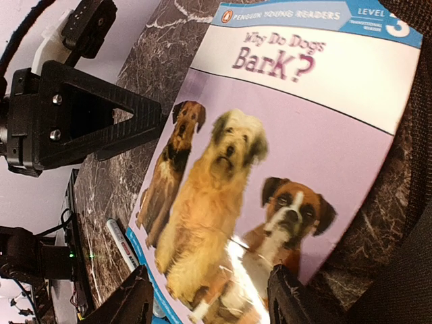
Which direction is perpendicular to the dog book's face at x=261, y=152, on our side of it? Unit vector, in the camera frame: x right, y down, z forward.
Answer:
x=-0.67, y=-0.17, z=-0.72
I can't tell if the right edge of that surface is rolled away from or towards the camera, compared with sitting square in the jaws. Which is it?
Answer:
towards
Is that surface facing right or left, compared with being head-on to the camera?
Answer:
left
